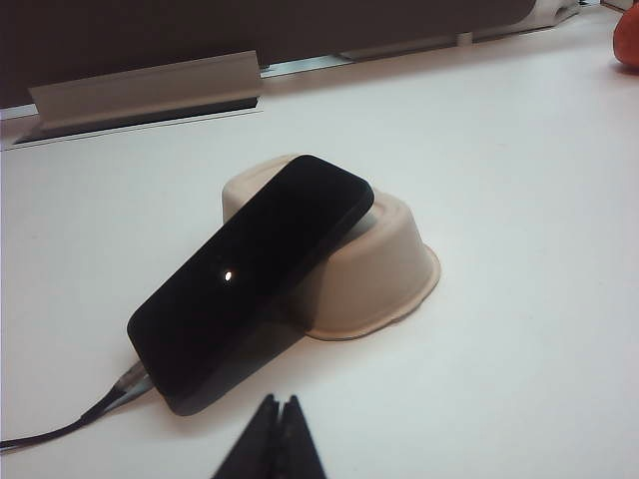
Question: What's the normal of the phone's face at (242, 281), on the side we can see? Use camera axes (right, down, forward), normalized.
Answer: [-0.36, -0.52, -0.77]

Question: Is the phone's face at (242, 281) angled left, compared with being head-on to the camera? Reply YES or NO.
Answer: YES

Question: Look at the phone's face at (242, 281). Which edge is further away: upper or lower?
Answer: the upper edge

